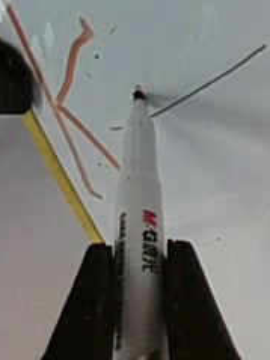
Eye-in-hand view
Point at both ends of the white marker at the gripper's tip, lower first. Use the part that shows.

(138, 359) and (141, 88)

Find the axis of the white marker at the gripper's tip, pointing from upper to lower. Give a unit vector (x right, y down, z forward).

(-0.02, 0.66, -0.75)

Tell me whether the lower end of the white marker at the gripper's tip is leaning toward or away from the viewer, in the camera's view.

Toward.

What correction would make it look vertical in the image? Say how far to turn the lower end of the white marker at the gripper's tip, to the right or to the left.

Turn it 1° right.

